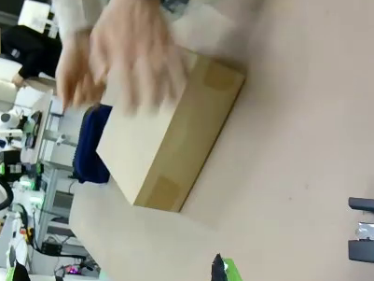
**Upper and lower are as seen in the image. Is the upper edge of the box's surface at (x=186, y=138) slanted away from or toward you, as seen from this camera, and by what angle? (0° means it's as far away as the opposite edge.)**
27 degrees toward.

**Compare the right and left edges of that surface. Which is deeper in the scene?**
Right.

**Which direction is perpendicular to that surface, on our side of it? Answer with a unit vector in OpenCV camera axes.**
[0.45, 0.41, -0.79]

